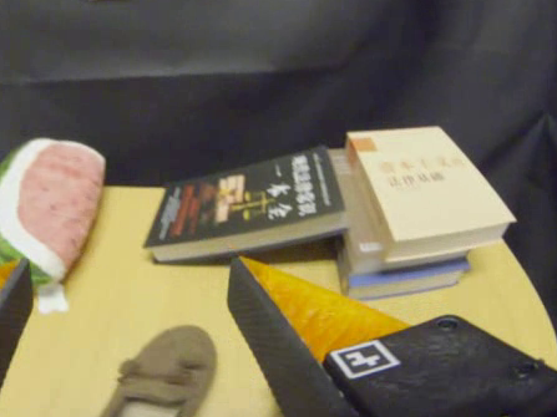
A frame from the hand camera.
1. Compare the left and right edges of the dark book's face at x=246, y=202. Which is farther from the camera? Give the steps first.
Normal (right, down, forward): (-0.28, -0.71, -0.65)
Result: the left edge
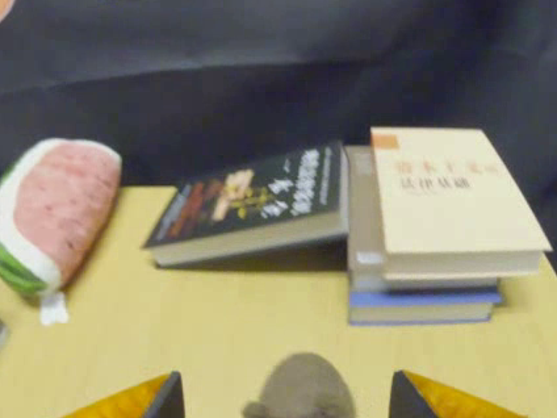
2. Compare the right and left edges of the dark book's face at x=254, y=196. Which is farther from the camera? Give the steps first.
Normal (right, down, forward): (-0.40, -0.73, -0.55)
Result: the left edge
